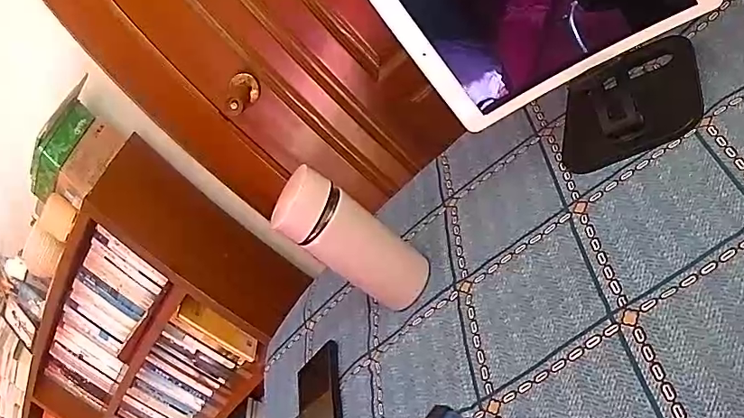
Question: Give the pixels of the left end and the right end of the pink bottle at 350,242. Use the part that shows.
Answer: 282,187 and 421,294

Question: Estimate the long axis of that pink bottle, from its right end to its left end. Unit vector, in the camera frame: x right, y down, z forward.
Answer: x=-0.71, y=-0.56, z=-0.43

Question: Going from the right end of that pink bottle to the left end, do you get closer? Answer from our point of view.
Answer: Yes

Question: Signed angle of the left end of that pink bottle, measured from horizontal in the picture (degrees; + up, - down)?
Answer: 37

